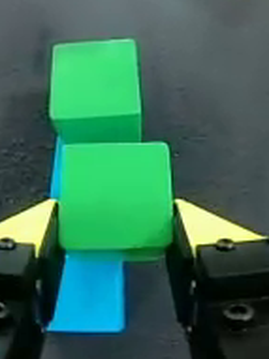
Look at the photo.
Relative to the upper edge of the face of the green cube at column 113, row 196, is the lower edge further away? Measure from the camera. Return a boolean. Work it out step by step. Normal (right, down, forward): (0.01, -0.27, -0.96)
Result: False
